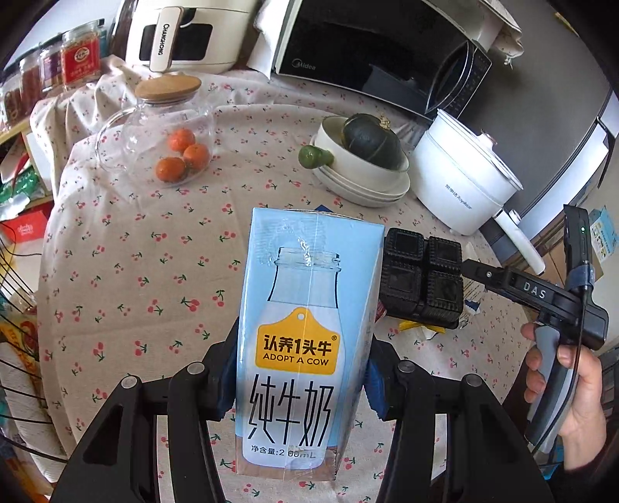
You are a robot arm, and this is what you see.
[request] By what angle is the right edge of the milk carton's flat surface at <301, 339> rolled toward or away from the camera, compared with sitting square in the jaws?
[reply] 1° away from the camera.
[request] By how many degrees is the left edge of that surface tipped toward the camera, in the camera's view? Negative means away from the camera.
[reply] 1
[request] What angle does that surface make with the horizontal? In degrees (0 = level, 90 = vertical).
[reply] 29°.
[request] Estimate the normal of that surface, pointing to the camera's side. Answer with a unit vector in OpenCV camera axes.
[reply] [0.05, -0.18, -0.98]
